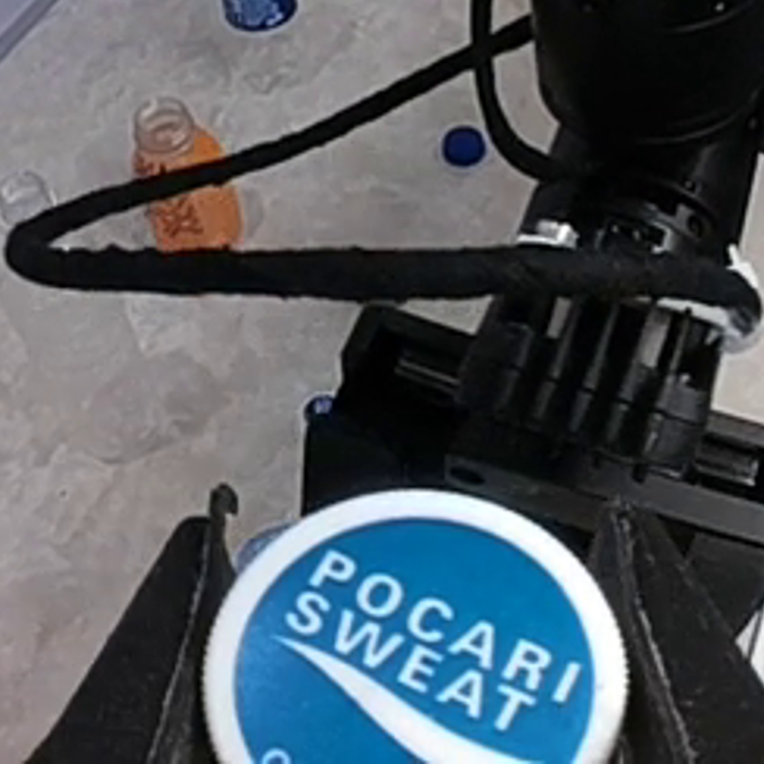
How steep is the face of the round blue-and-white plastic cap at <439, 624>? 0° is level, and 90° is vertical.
5°
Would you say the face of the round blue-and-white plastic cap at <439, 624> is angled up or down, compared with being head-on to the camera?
up
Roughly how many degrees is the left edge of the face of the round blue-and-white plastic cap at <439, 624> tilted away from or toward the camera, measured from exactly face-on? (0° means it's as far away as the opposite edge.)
0°
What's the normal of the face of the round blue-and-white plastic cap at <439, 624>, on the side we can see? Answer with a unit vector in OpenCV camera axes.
[-0.04, -0.51, -0.86]
